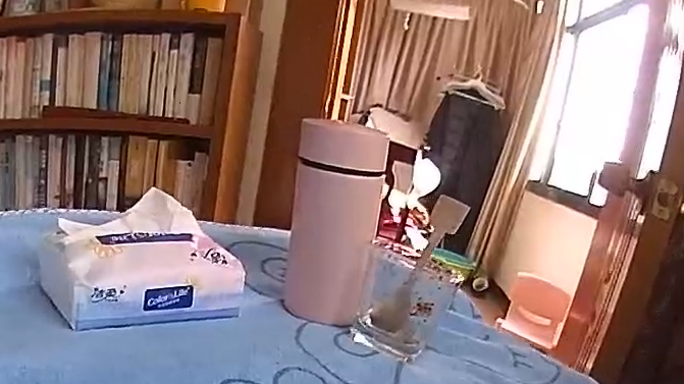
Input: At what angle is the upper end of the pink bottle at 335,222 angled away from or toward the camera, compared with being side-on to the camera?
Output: 12° toward
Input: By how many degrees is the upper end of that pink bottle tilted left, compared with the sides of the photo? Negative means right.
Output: -6
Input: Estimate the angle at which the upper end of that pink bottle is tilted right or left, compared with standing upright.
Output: 7° left
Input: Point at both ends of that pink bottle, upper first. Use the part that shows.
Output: 346,122 and 323,322
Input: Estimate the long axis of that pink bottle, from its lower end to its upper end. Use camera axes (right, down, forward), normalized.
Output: x=0.13, y=-0.98, z=-0.16
